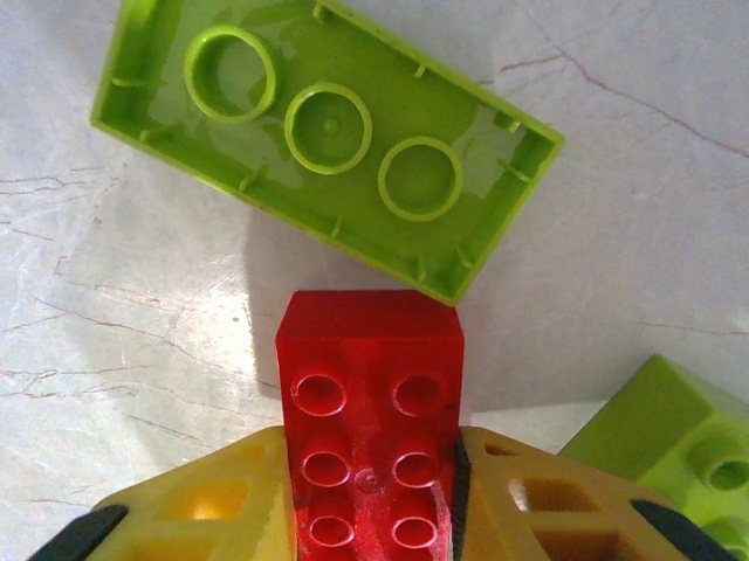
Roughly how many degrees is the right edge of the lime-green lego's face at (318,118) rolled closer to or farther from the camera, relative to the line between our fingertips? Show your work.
Normal (right, down, forward): x=-0.04, y=0.39, z=-0.92
Line between the fingertips: x=1.00, y=-0.01, z=0.00
Result: Closer by 3°

